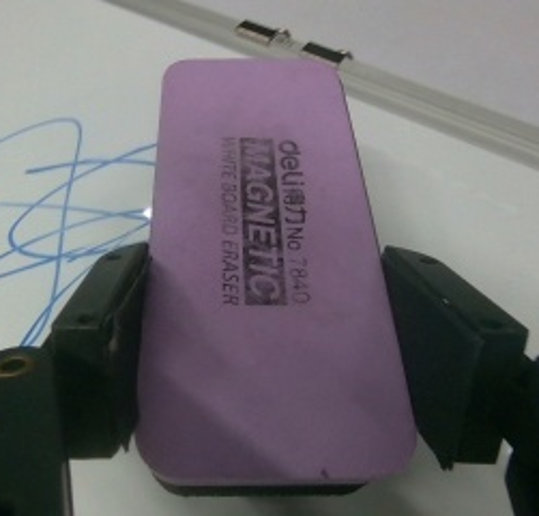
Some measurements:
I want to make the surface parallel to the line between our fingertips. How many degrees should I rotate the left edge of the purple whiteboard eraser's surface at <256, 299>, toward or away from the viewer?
turn it 2° toward the viewer
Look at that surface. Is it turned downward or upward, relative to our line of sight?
up
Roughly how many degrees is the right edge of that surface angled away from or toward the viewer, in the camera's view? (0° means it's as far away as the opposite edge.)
3° away
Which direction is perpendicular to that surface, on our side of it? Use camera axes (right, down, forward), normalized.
(0.08, -0.48, -0.88)
